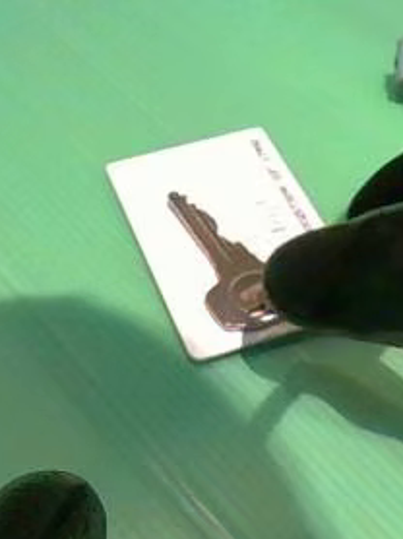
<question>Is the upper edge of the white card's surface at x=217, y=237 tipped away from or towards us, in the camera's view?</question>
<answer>Away</answer>
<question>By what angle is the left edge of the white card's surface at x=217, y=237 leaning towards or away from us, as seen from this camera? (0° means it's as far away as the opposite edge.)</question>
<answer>1 degree away</answer>
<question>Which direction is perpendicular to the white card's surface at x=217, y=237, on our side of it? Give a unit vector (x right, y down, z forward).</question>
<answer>x=-0.03, y=-0.69, z=-0.72</answer>
